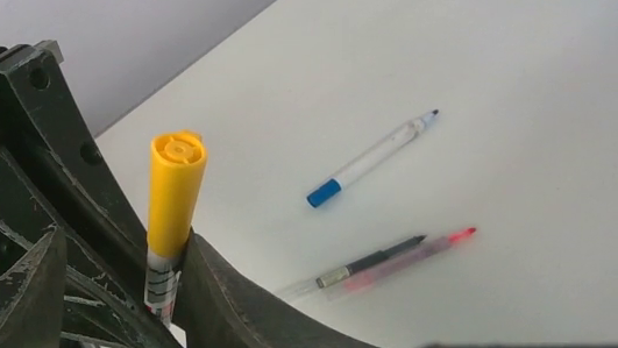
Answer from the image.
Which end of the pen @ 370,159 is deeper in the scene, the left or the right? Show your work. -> Ends: right 438,110; left 309,203
Axis, left to right (right, down, forward): (0.75, -0.56, 0.34)
Result: Right
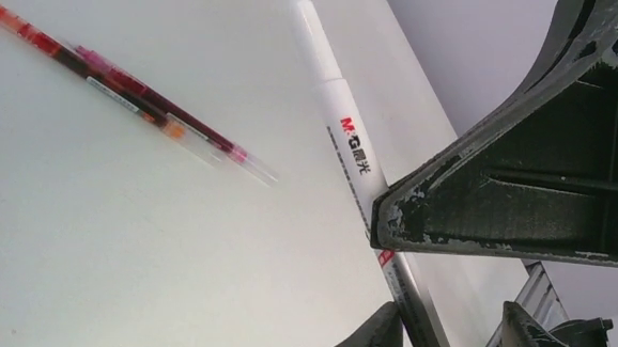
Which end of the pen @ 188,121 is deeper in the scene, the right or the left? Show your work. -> Ends: right 276,179; left 75,46
Axis, left to right (right, down, forward): (0.75, 0.54, 0.38)
Result: Right
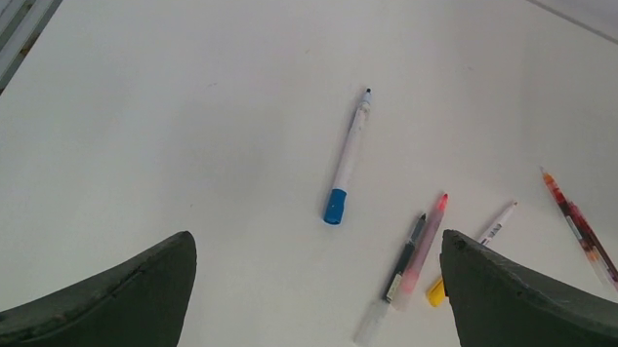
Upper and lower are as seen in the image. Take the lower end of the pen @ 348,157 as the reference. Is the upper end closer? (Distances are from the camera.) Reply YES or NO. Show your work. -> Ends: upper 368,88; lower 329,223
Axis, lower to upper (right, down, forward): (0.28, -0.85, 0.45)
Result: NO
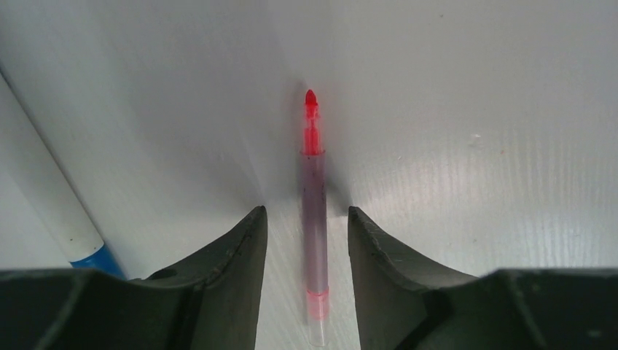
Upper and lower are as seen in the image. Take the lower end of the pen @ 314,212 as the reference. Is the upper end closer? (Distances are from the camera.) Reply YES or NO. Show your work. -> Ends: upper 310,90; lower 319,346
Axis, lower to upper (right, down, forward): (-0.04, -0.91, -0.42)
Result: YES
